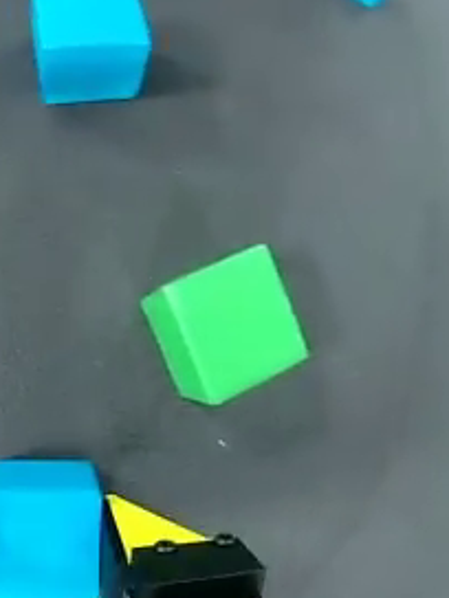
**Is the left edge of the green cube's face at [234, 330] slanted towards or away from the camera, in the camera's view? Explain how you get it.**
Normal (right, down, forward): [0.35, -0.11, -0.93]
Result: towards the camera

